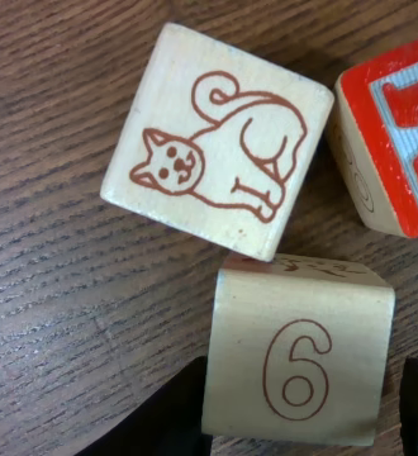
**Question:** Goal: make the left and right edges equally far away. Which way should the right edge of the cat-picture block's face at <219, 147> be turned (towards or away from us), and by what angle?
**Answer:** Turn it away from us by 7 deg.

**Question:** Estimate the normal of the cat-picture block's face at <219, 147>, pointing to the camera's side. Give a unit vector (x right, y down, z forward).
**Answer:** x=-0.15, y=0.07, z=-0.99

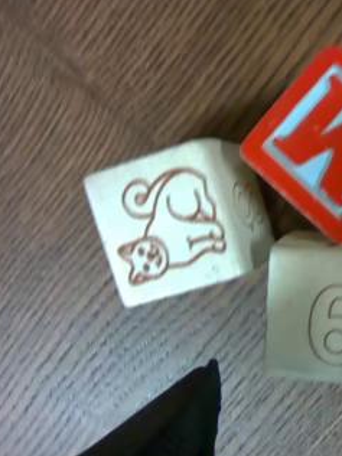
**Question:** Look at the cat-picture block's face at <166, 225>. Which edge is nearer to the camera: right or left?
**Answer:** Right.

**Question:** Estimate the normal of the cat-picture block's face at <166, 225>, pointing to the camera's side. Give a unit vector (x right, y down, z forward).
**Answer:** x=-0.44, y=0.11, z=-0.89

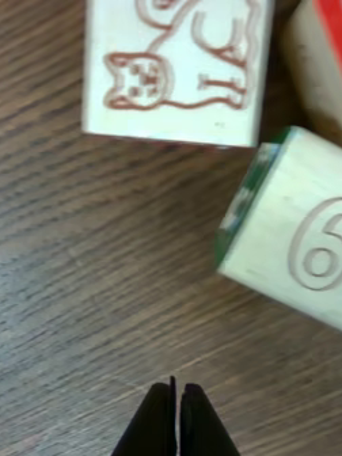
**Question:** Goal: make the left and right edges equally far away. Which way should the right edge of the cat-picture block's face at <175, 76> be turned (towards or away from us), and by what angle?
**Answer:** Turn it away from us by 3 deg.

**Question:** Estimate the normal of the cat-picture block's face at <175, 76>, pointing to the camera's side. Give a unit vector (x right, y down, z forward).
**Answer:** x=-0.06, y=0.16, z=-0.99

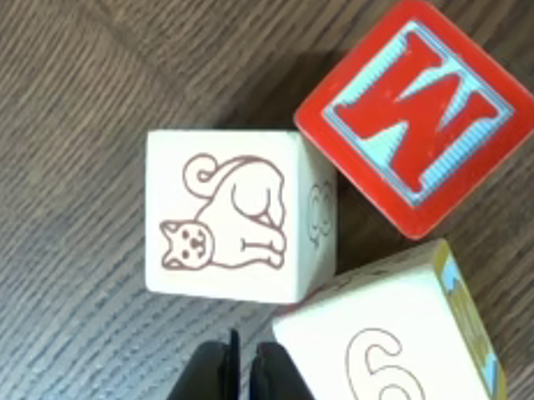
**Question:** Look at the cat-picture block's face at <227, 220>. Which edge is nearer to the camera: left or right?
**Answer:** Right.

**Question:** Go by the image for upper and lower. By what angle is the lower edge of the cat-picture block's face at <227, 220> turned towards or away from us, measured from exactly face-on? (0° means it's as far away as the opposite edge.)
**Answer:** Away by 7 deg.

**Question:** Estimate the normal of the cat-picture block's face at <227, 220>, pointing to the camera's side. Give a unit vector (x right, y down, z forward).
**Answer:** x=-0.31, y=0.10, z=-0.94

